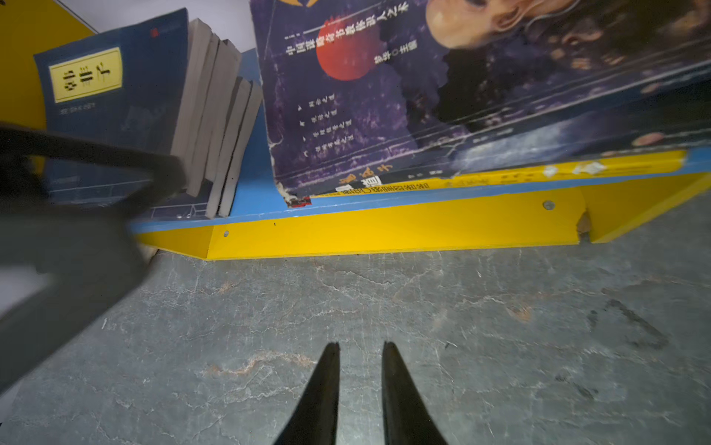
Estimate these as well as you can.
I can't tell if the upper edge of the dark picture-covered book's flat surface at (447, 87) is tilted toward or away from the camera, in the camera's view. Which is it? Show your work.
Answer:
Normal (right, down, forward): [-0.32, -0.11, -0.94]
Result: away
